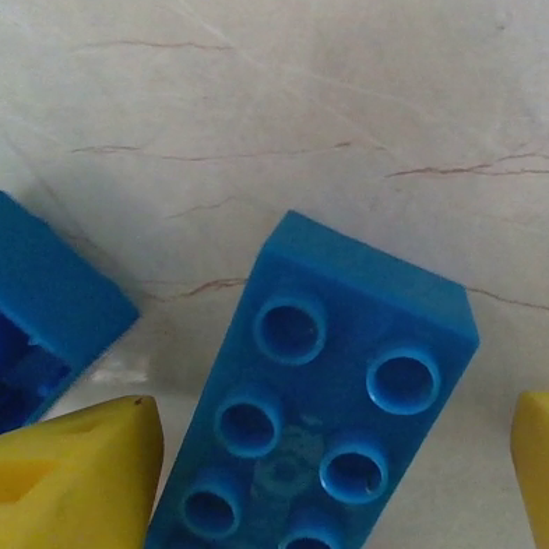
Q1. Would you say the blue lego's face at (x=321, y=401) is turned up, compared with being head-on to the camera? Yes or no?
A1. No

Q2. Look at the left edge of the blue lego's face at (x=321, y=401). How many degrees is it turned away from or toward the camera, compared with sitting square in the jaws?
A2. Away from the camera by 6°

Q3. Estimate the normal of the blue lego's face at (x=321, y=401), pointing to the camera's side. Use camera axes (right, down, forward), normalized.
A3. [-0.20, 0.34, -0.92]

